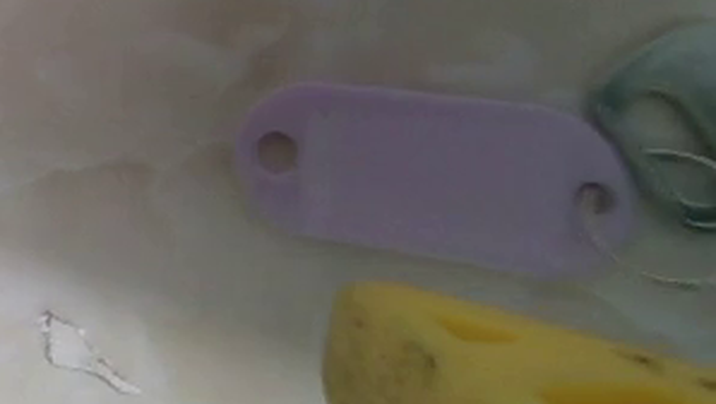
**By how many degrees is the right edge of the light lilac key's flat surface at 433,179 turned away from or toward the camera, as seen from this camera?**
0 degrees.

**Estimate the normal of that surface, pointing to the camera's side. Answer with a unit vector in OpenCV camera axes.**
[-0.07, 0.01, -1.00]

